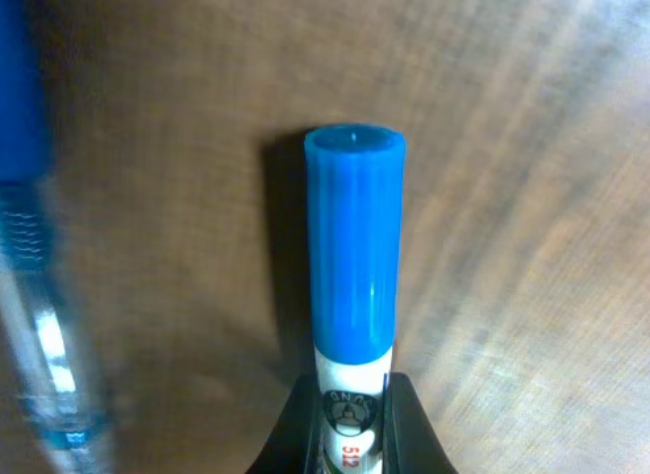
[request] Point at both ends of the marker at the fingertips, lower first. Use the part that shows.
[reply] (357, 473) and (356, 125)
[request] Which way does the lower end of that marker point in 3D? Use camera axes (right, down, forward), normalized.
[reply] [0.04, 0.90, 0.43]
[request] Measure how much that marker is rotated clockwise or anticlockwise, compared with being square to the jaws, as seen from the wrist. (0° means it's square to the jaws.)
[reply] 0°
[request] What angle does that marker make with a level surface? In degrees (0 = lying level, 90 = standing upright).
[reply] 6°
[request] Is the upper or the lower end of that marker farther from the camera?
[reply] the lower end
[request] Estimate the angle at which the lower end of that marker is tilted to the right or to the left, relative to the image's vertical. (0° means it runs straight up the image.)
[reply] 0°
